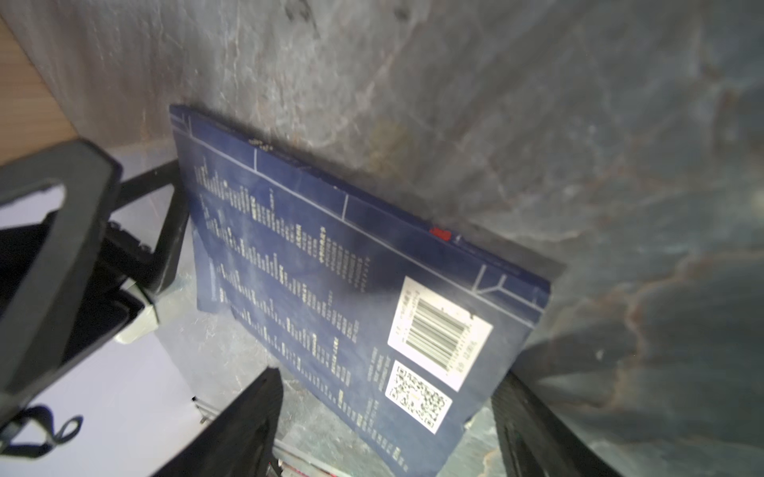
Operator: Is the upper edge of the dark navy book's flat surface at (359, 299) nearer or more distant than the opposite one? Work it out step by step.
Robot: Normal (right, down, forward): (-0.55, 0.39, -0.74)
Result: Nearer.
